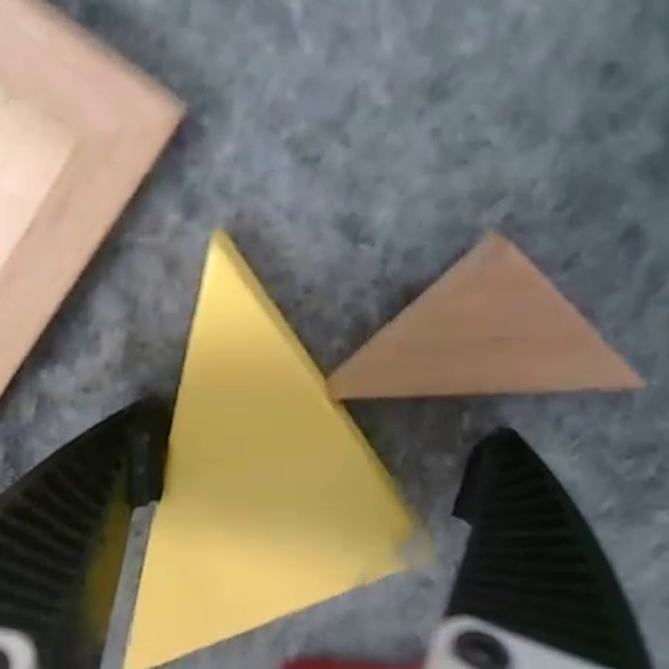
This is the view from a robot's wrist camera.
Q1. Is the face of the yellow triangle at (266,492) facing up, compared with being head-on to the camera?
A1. no

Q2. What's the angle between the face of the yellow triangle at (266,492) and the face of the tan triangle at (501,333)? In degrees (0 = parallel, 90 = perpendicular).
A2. 8 degrees

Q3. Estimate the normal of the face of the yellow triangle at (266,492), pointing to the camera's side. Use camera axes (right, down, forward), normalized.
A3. x=0.04, y=0.44, z=-0.90

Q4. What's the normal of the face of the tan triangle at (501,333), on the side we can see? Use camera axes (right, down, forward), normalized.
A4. x=0.15, y=0.36, z=-0.92

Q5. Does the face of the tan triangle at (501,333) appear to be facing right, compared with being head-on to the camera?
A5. yes

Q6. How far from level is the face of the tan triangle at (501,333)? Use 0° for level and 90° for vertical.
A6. 5 degrees

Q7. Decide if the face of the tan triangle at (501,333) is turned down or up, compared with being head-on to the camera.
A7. down

